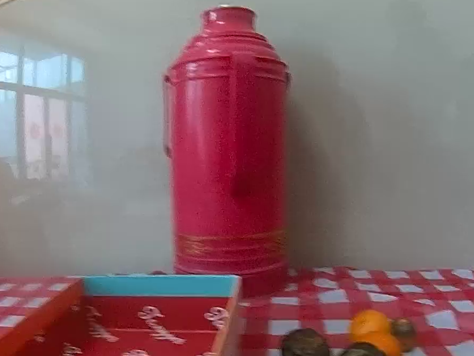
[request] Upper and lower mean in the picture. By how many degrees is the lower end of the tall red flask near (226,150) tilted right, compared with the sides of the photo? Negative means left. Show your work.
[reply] Ends: lower (231,297); upper (225,6)
Result: 1
